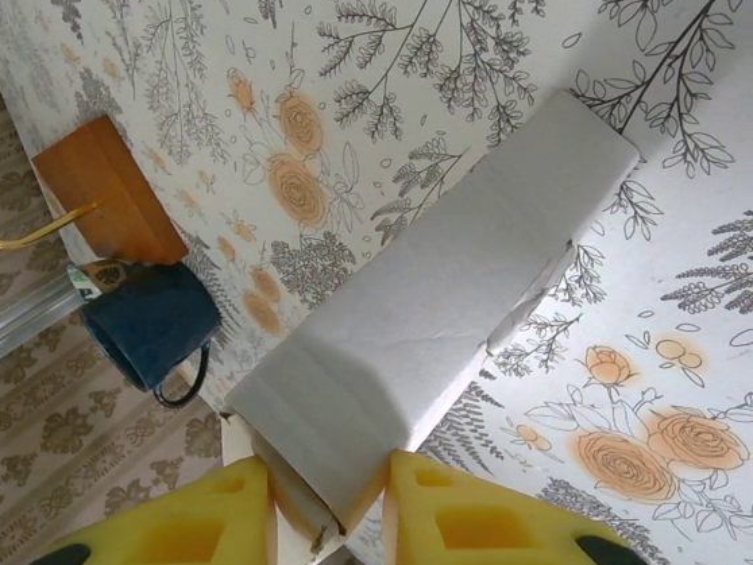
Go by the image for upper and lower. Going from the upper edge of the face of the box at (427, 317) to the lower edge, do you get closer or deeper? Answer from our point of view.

Closer.

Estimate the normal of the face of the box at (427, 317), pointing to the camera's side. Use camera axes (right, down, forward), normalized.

x=0.29, y=-0.45, z=-0.84

